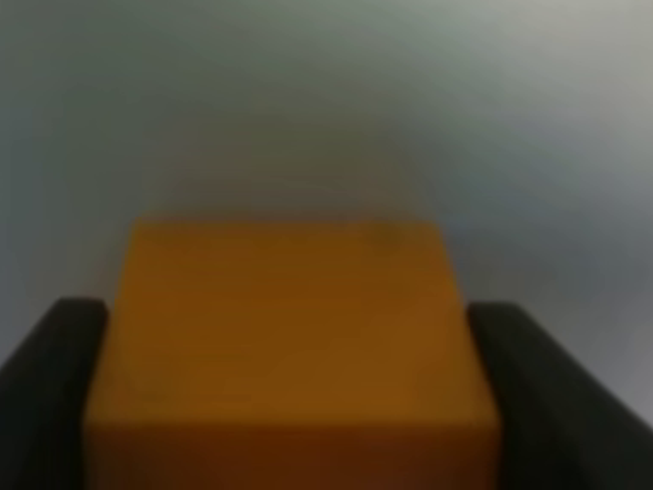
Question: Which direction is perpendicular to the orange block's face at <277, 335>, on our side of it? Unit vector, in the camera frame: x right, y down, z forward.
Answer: [0.06, -0.88, -0.46]

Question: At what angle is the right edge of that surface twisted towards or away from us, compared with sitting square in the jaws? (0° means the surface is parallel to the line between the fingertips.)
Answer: away by 2°

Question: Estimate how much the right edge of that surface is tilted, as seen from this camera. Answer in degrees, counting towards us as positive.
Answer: -4

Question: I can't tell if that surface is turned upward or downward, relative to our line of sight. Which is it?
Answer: up

